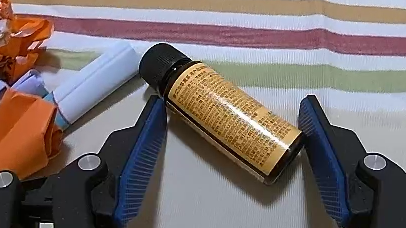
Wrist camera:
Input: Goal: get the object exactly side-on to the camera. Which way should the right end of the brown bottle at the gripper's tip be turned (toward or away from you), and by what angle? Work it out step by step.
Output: Ends: right (287, 166); left (148, 49)
Axis, left to right (right, down, forward): [0.71, 0.63, -0.33]
Result: turn it away from me by 19°
